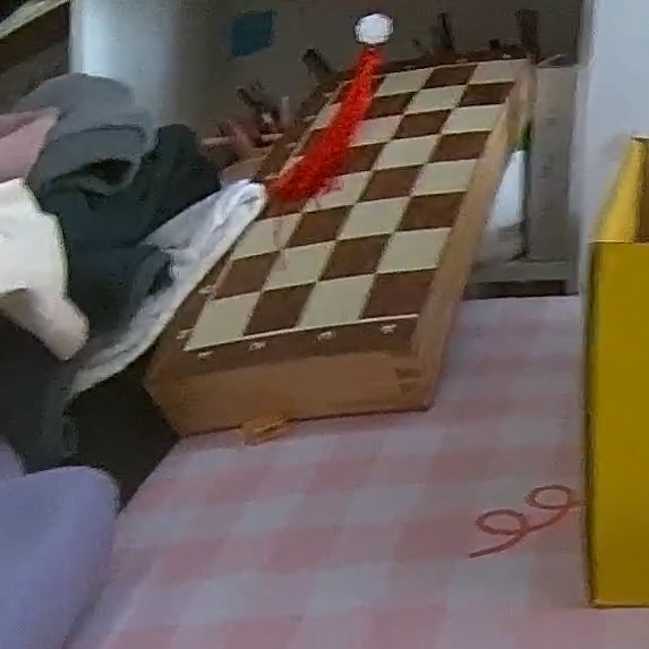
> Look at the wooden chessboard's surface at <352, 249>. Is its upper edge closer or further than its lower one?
further
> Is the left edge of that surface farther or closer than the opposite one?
farther
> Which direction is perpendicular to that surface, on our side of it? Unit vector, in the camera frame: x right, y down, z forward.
[-0.32, -0.70, -0.64]
